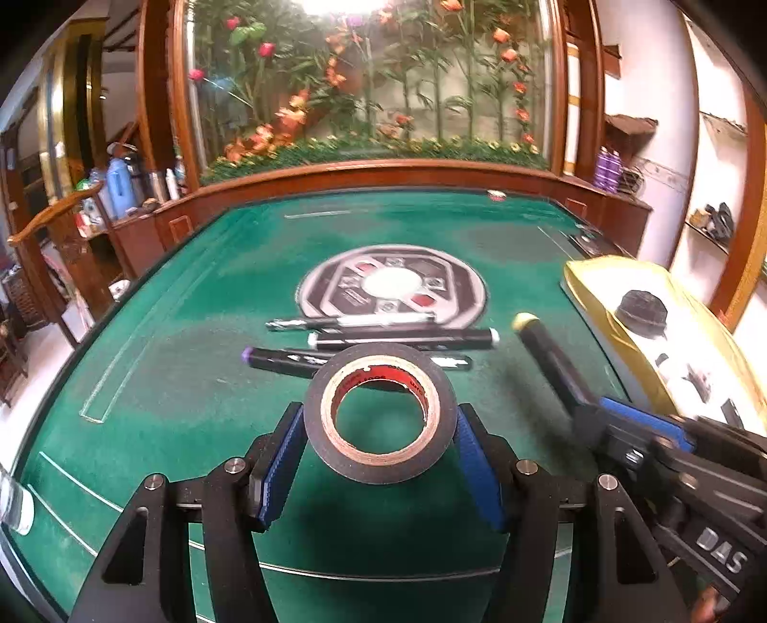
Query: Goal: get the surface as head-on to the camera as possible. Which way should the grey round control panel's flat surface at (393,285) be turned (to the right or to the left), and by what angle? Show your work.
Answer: Normal (right, down, forward): x=-0.03, y=-0.80, z=-0.60
Result: turn it to the right by 2 deg
